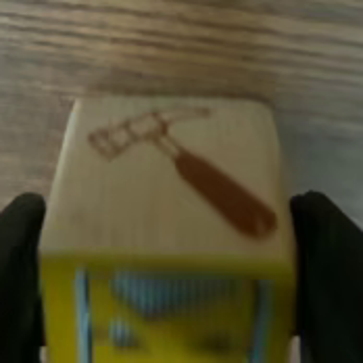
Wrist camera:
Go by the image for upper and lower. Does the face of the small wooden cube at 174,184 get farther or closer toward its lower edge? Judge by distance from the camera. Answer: closer
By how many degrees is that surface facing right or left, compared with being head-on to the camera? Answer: right by 2 degrees
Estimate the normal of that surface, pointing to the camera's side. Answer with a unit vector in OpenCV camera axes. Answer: (0.03, -0.74, -0.67)
